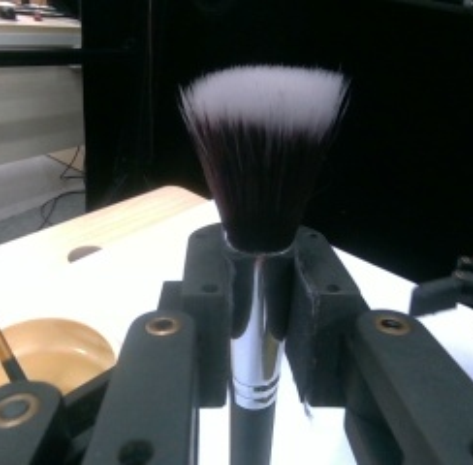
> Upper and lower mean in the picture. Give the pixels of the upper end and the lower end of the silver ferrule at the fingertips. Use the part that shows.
column 262, row 249 and column 255, row 409
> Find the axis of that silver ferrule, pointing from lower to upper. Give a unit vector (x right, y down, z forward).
[0.01, -0.88, -0.47]
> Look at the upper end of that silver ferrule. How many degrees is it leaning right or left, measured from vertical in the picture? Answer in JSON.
{"direction": "right", "degrees": 2}
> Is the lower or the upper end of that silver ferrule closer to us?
The upper end.
